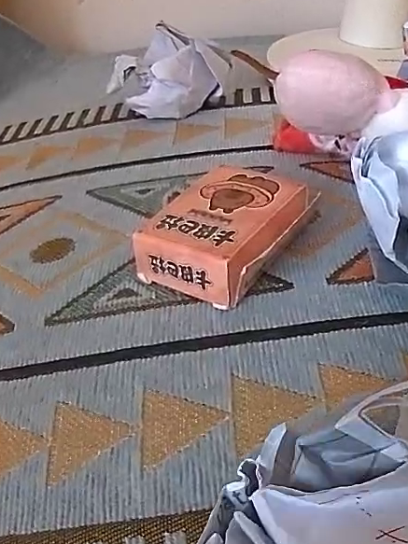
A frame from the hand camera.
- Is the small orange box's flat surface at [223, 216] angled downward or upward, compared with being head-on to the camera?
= upward
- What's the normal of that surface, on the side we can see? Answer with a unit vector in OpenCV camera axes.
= (-0.11, -0.77, -0.62)
